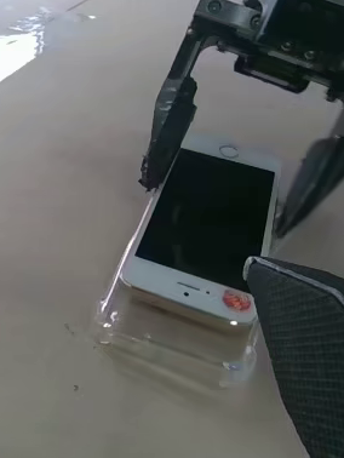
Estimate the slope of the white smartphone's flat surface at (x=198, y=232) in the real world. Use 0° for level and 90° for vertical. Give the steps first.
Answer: Normal (right, down, forward): x=0.20, y=-0.70, z=-0.68
Up: x=0.20, y=-0.74, z=-0.64
Result: 3°.
